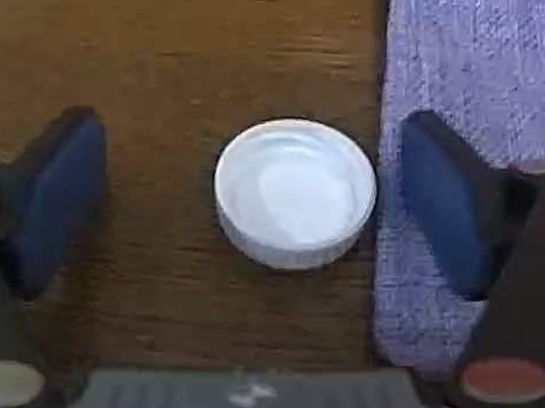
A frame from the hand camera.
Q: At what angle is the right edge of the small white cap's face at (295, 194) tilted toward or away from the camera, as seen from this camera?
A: 7° away from the camera
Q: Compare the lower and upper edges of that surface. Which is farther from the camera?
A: The upper edge
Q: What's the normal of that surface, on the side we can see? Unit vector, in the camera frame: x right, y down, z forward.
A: x=0.09, y=-0.46, z=-0.88
